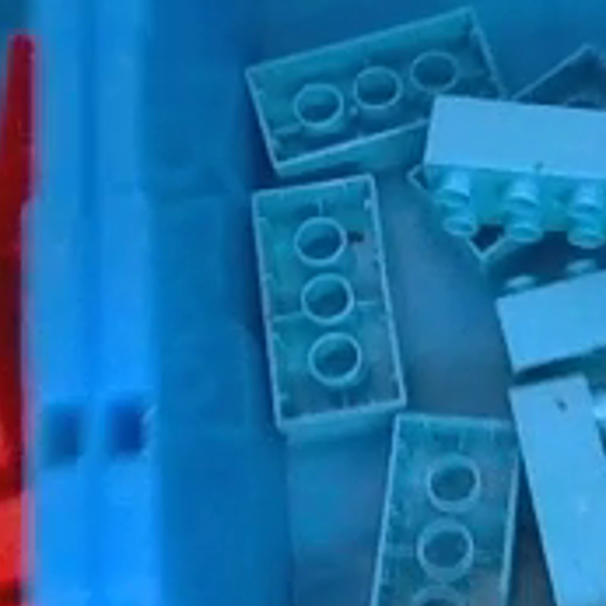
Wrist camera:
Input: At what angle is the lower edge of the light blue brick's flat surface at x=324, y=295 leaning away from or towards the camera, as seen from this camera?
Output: 12° towards.
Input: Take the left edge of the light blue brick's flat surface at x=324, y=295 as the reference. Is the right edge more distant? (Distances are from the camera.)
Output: No.
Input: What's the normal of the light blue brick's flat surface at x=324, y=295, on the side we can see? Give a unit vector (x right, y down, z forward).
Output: [-0.17, -0.20, -0.97]
